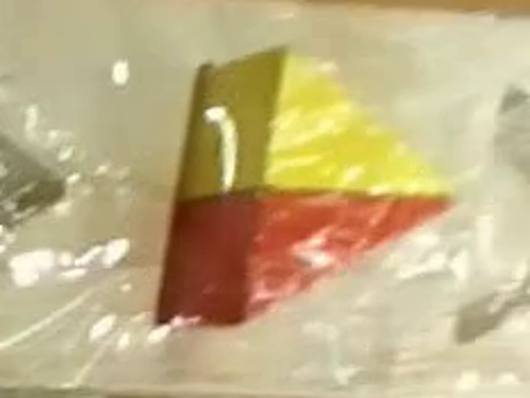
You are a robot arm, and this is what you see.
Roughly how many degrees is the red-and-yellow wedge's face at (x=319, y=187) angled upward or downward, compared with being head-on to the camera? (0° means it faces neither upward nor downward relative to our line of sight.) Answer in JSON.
{"direction": "up", "degrees": 1}
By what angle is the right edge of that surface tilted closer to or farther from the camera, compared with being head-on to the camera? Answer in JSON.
{"direction": "farther", "degrees": 38}
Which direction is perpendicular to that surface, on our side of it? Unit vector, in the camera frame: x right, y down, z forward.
(0.60, -0.02, -0.80)
